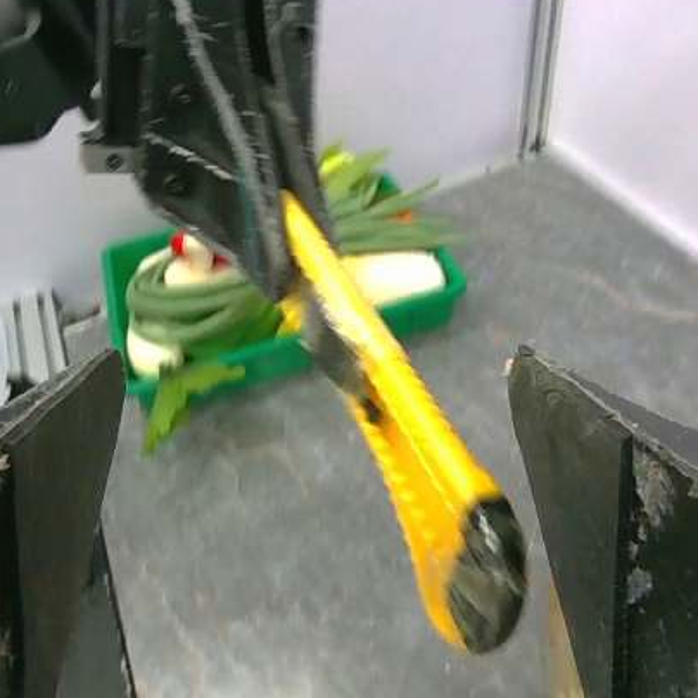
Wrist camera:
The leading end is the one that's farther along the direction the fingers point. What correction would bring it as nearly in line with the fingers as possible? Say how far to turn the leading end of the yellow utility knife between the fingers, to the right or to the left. turn it 21 degrees right
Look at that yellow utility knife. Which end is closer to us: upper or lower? lower
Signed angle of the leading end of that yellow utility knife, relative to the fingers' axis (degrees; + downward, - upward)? 4
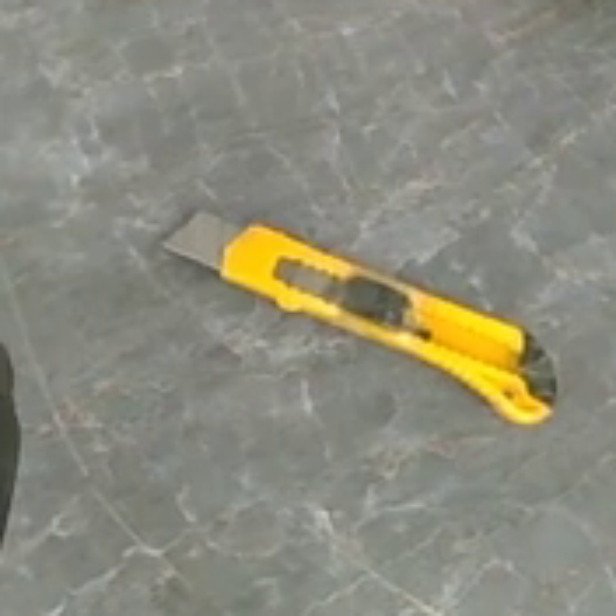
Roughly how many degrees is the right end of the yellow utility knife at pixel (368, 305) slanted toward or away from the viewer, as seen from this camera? 8 degrees away
